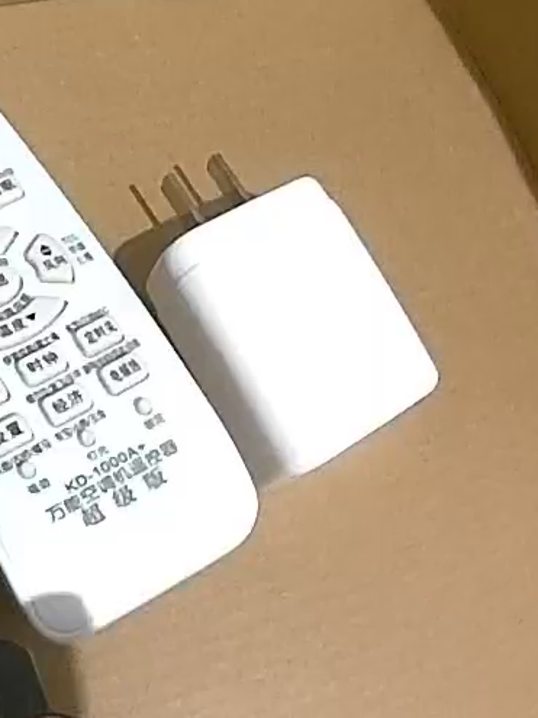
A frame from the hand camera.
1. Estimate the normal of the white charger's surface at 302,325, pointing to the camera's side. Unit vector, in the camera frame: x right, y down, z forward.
[0.38, -0.31, -0.87]
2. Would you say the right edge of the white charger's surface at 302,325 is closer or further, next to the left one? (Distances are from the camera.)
Further.
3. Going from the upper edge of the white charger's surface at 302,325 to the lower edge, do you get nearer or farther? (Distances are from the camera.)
Nearer.
